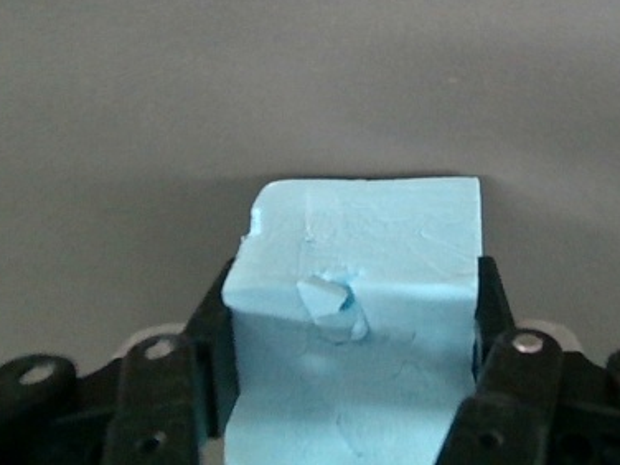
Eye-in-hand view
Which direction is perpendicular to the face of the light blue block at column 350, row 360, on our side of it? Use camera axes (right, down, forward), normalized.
x=-0.13, y=0.40, z=-0.91
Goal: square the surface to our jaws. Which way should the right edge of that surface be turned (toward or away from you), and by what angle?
turn it toward me by 1°
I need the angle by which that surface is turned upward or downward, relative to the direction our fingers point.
downward by 5°
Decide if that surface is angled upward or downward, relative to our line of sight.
downward
